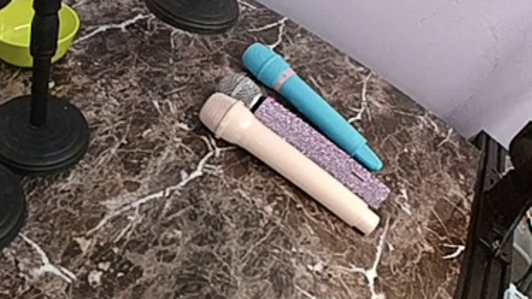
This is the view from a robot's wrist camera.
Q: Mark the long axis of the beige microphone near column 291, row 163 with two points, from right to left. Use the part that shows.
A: column 374, row 228 and column 206, row 101
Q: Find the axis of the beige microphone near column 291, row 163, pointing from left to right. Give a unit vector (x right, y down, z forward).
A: x=0.81, y=0.59, z=-0.05
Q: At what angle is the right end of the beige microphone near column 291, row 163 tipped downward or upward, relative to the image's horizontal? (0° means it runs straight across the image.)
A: 37° down
